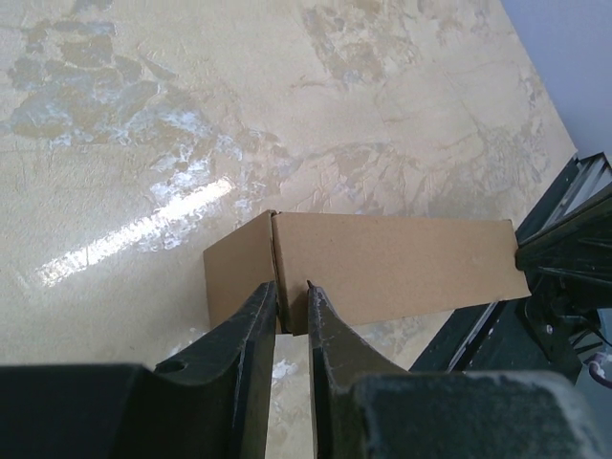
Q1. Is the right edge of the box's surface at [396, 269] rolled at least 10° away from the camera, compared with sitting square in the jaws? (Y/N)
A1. Y

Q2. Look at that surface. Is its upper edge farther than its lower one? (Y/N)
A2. Y

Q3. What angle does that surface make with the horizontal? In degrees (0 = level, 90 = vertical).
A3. 2°.

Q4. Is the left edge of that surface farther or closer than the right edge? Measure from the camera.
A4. Closer.

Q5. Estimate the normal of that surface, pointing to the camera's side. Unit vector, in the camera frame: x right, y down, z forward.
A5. [0.51, -0.27, -0.82]

